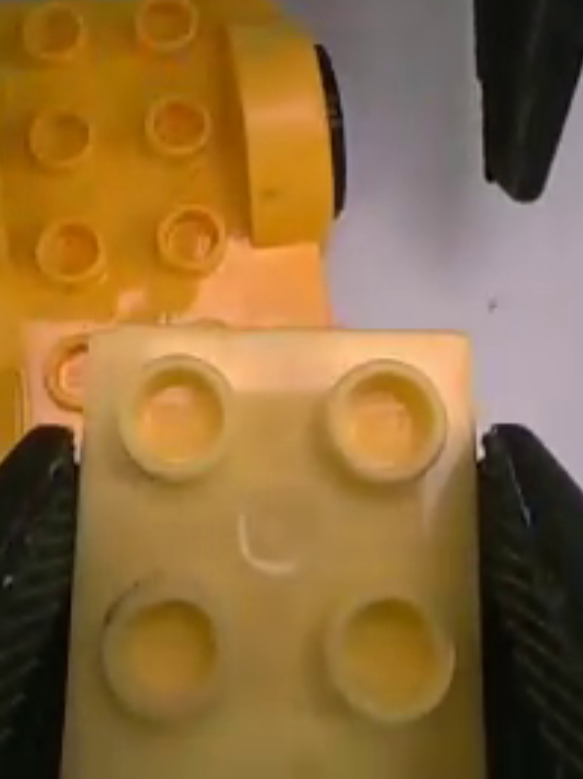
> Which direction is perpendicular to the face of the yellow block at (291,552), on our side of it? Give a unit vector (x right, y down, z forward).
(0.04, -0.12, -0.99)
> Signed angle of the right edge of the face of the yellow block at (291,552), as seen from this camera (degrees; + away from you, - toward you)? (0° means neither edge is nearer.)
2
